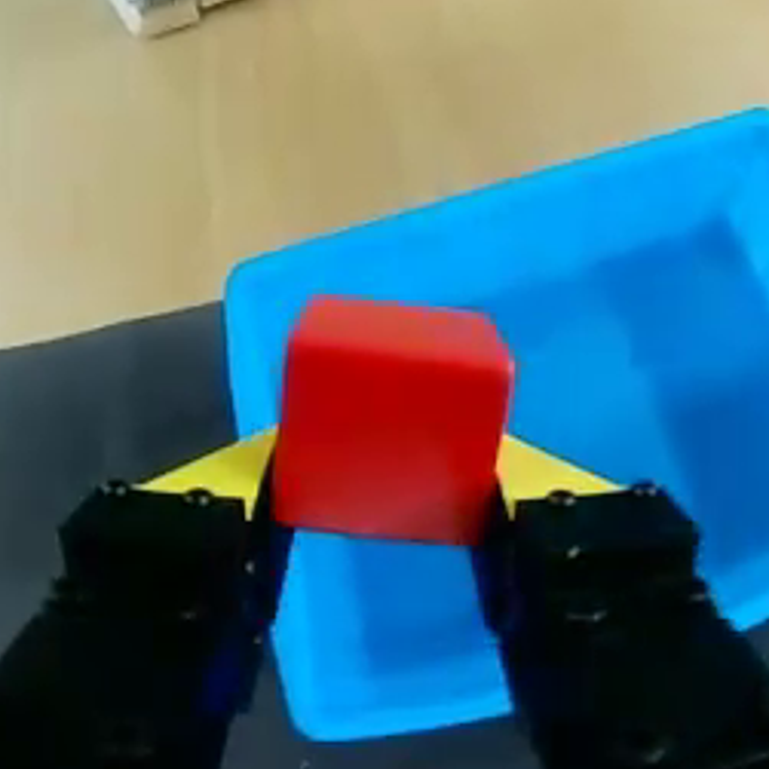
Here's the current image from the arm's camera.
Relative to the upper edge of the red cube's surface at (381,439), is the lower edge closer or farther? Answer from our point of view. farther
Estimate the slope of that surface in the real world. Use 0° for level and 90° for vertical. 44°
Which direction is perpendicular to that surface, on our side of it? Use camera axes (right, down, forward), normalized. x=-0.05, y=0.45, z=-0.89
